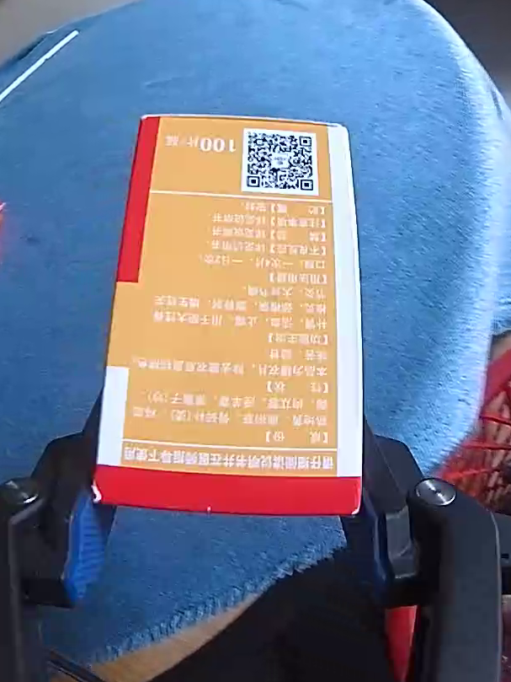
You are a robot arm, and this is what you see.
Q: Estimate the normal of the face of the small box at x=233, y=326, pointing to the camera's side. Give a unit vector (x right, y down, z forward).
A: [0.06, -0.25, -0.97]
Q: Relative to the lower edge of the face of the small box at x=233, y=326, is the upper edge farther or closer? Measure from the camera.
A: Farther.
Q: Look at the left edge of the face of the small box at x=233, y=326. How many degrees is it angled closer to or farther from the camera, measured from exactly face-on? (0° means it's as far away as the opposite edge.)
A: 1° closer.
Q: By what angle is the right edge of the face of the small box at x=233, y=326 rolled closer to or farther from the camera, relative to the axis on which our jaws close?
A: 0°.
